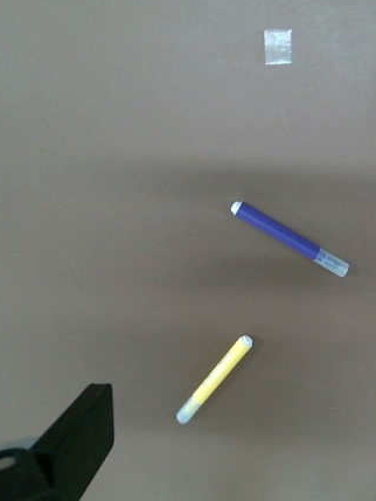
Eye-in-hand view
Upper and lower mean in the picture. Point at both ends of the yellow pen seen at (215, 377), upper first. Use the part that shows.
(250, 337) and (178, 421)

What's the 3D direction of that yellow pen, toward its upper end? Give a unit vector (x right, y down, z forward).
[0.55, -0.74, -0.39]

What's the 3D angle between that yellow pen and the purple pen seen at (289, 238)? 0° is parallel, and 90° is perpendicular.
83°

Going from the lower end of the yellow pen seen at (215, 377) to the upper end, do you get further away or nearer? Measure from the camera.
Nearer

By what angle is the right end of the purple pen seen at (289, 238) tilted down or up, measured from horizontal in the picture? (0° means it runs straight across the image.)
30° down

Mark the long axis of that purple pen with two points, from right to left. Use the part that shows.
(347, 271) and (232, 204)

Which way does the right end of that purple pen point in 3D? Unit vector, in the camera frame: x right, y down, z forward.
[0.87, 0.50, -0.04]

